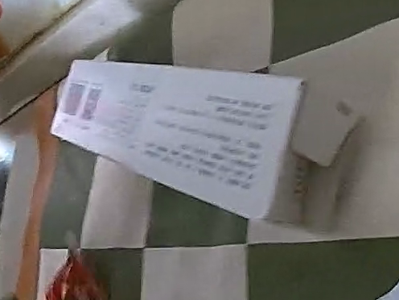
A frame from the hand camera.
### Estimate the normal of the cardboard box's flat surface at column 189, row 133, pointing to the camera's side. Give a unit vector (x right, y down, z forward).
[-0.75, -0.22, -0.63]

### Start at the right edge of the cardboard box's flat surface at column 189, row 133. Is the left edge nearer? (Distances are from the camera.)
No.

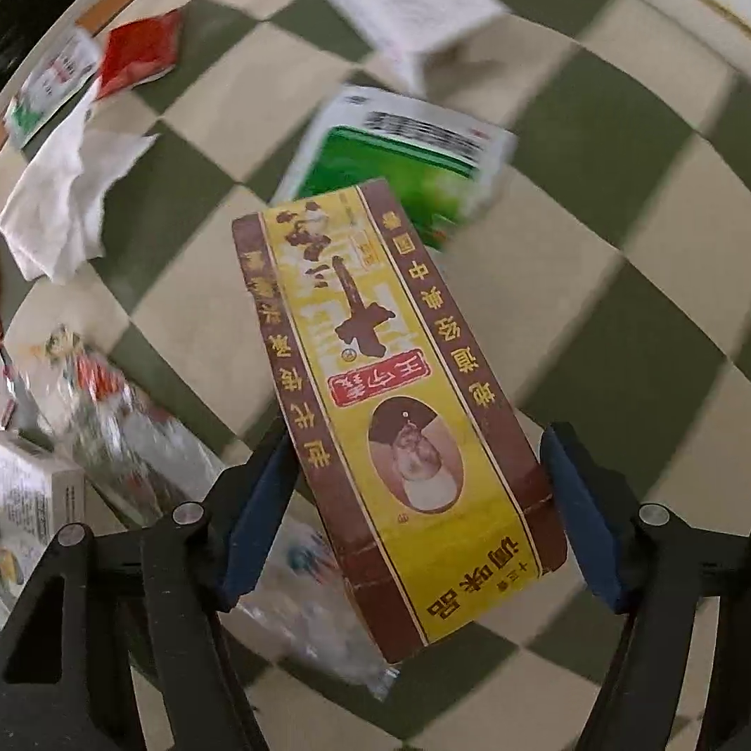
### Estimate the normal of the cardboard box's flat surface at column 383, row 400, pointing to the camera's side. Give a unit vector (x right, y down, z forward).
[0.01, -0.32, -0.95]

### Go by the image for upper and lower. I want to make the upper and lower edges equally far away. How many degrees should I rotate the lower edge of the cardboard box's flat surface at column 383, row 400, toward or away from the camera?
Turn it away from the camera by 16 degrees.

